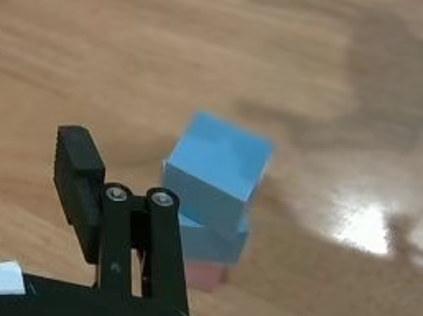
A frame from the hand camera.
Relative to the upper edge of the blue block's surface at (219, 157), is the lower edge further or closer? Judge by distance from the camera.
Closer
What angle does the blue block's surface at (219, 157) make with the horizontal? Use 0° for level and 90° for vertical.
1°
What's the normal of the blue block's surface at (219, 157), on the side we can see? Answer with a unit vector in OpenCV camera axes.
x=0.19, y=-0.51, z=-0.84
